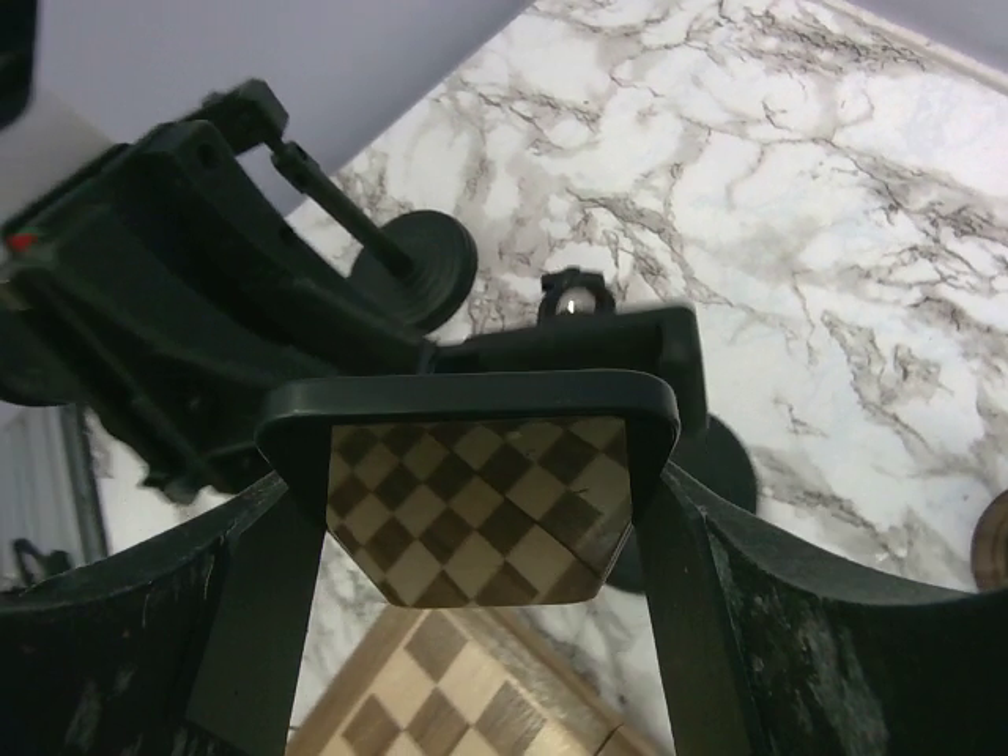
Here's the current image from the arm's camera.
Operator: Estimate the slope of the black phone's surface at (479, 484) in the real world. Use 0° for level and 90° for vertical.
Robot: 81 degrees
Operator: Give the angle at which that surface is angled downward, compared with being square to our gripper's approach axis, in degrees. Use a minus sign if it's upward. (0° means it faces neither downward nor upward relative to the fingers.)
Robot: 6
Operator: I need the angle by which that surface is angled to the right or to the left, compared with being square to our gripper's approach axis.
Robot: Right by 1 degree
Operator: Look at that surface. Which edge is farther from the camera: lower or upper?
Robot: Lower
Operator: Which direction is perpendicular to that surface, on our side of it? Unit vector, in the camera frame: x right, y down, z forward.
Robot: x=0.02, y=0.83, z=-0.56
